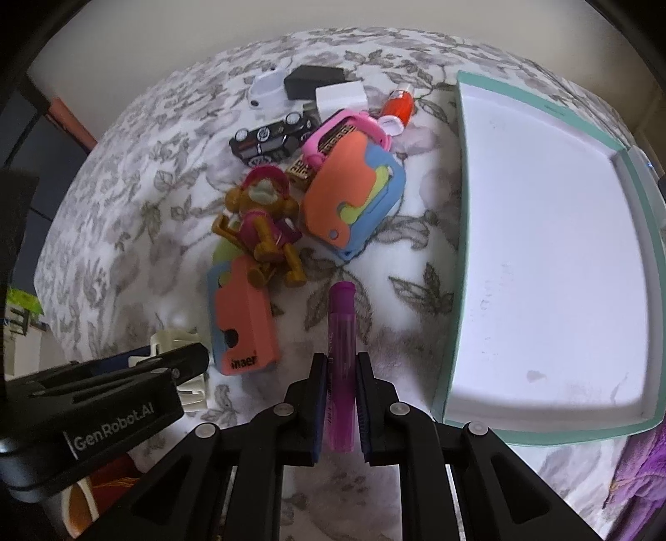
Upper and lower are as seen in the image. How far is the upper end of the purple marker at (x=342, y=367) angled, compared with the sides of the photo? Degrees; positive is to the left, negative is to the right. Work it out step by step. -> Ends: upper (x=342, y=281); lower (x=341, y=452)
Result: -1
